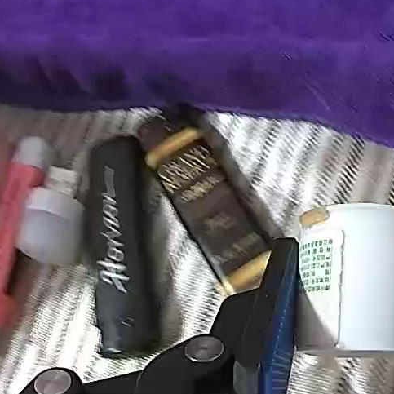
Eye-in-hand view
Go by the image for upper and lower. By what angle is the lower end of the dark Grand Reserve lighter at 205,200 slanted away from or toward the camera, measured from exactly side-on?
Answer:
toward the camera by 32°
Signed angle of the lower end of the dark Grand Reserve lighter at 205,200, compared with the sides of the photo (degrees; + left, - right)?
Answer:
-32
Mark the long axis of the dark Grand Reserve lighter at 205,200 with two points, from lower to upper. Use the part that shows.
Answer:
259,283 and 155,115
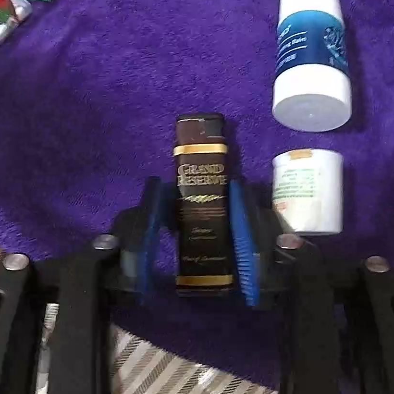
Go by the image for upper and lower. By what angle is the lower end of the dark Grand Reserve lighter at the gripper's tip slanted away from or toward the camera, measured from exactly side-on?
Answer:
toward the camera by 10°
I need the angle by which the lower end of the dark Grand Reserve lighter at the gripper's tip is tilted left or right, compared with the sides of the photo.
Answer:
right by 2°
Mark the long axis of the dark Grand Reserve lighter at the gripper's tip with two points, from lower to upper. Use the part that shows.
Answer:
206,293 and 199,113
